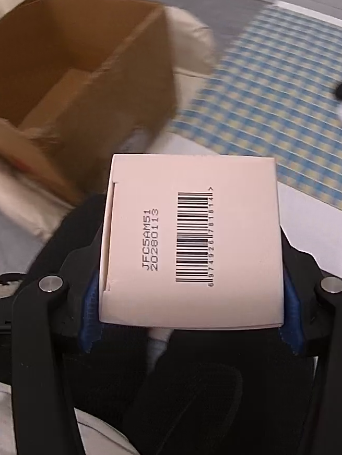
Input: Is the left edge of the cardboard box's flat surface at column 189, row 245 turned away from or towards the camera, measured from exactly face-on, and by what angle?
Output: 0 deg.
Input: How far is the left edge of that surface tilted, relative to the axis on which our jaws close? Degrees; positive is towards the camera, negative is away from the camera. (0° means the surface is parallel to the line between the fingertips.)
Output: -1
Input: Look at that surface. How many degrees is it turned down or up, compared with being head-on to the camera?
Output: Up by 10 deg.
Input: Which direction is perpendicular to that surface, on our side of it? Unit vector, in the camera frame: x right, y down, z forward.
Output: (-0.06, -0.22, -0.97)
